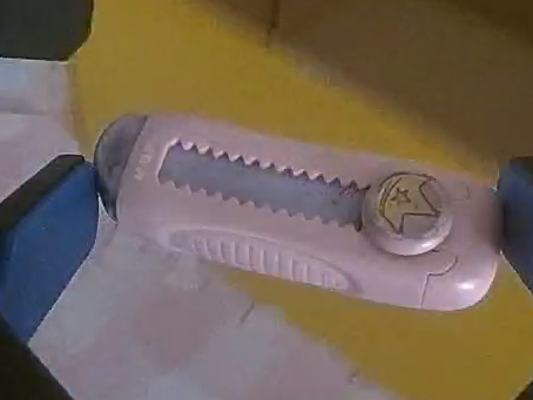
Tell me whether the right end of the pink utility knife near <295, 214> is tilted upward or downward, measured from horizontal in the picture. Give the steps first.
Ends: right <499, 254>; left <92, 163>
Result: Down.
